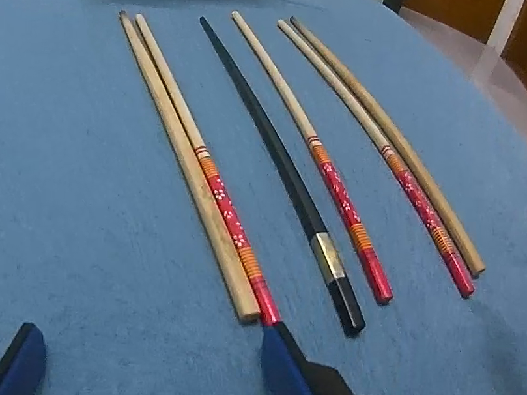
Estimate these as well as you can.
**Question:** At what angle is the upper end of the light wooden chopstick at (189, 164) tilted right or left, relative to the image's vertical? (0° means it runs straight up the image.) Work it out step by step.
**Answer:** Ends: upper (121, 11); lower (250, 321)
Result: left by 23 degrees

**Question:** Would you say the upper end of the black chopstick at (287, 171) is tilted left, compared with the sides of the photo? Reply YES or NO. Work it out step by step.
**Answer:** Ends: upper (200, 18); lower (357, 333)
Result: YES

